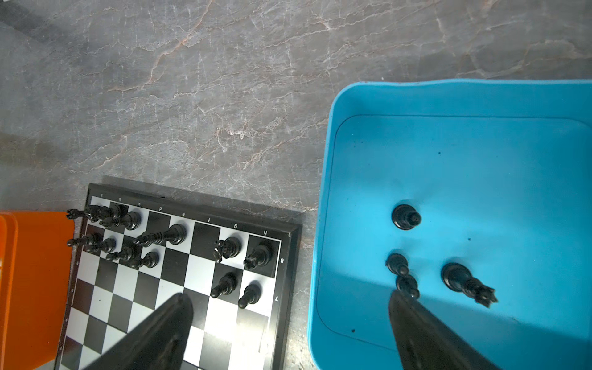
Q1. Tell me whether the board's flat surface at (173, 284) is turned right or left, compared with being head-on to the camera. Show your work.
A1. Normal (right, down, forward): [-0.25, -0.09, -0.97]
Result: Left

